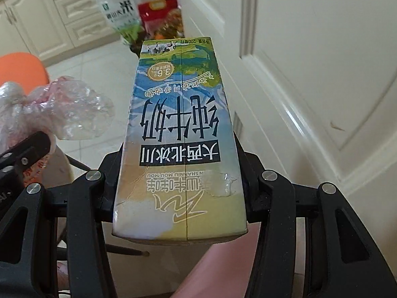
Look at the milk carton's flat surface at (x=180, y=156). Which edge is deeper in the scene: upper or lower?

the upper edge

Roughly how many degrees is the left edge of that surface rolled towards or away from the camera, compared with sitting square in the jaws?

3 degrees away from the camera

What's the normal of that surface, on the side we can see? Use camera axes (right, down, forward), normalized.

x=0.02, y=-0.46, z=-0.89

